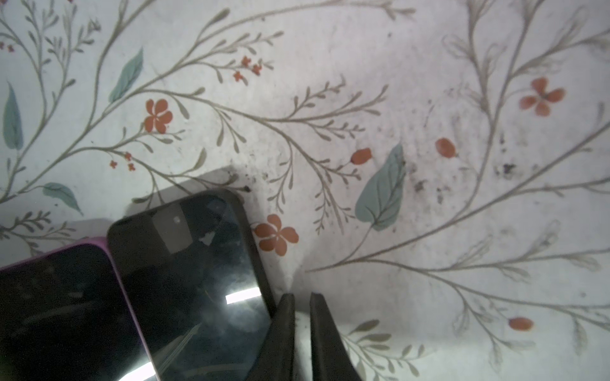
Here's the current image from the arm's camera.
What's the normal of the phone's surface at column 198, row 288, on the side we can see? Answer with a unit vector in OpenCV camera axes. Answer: (-0.15, 0.17, -0.97)
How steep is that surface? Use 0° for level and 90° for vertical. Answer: 1 degree
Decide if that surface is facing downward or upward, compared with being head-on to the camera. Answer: downward
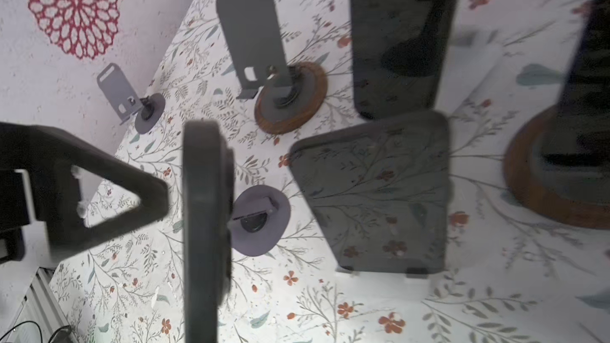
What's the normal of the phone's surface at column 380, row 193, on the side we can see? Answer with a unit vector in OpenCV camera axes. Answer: (-0.10, 0.77, -0.63)
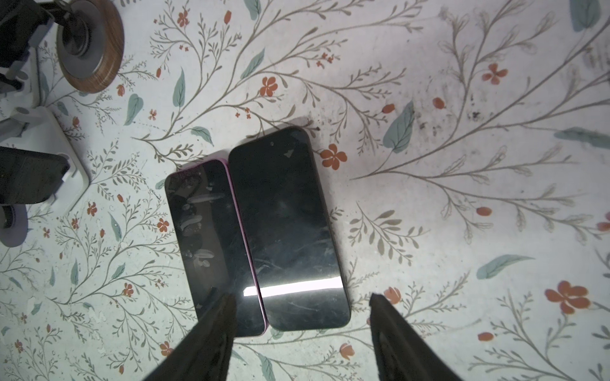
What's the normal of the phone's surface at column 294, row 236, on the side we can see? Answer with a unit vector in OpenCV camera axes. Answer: (-0.27, 0.10, -0.96)
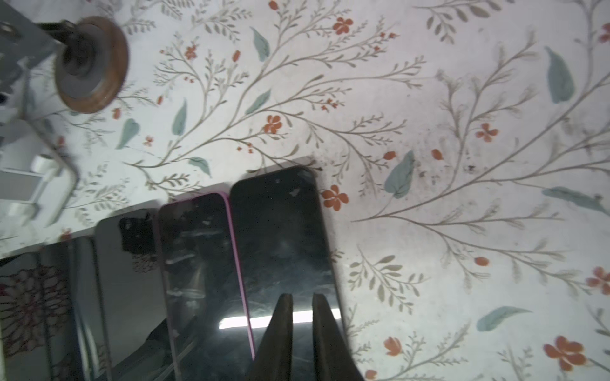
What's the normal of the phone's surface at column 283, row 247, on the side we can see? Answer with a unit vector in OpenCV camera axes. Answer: (-0.21, -0.01, -0.98)
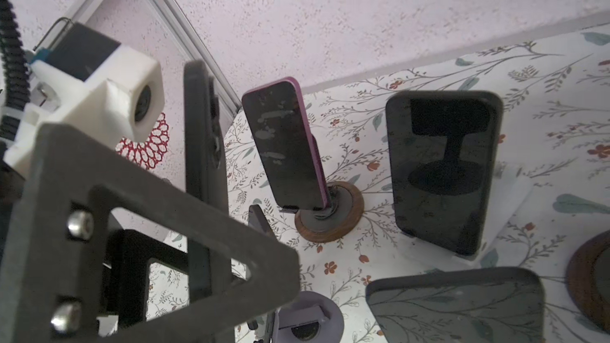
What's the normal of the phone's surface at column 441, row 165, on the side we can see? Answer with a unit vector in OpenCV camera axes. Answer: (-0.63, 0.60, -0.50)
